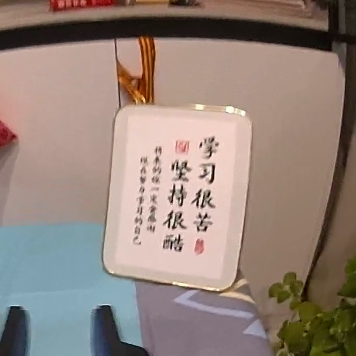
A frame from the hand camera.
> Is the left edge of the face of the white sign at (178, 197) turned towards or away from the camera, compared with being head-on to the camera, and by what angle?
Away by 6°
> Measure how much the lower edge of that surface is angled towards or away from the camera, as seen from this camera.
0°
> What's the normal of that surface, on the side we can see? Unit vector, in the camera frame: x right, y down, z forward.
[-0.11, -0.05, -0.99]
